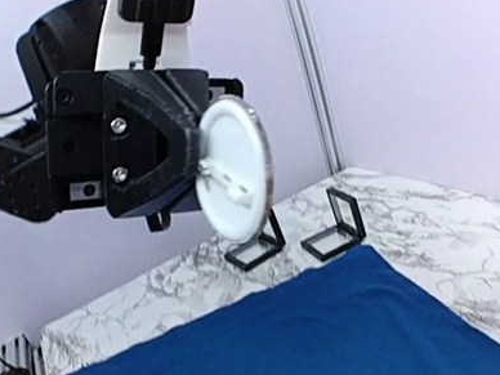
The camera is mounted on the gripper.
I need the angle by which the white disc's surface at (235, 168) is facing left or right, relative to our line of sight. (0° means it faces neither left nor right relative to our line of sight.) Left by 57°
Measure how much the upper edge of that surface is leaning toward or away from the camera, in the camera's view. Toward the camera by 7°
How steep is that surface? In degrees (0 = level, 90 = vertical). 71°
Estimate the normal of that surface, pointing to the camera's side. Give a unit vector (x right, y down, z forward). [-0.81, 0.09, -0.57]
